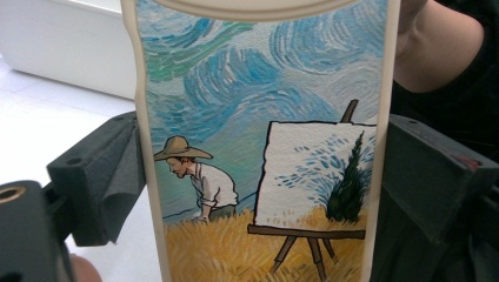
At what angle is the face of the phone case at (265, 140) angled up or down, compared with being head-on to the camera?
14 deg down

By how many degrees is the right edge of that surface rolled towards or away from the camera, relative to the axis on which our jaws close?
3 deg away

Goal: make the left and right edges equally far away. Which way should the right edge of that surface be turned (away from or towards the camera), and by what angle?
Turn it 6 deg towards the camera

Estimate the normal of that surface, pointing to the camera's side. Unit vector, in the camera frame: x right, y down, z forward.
x=0.05, y=0.24, z=-0.97

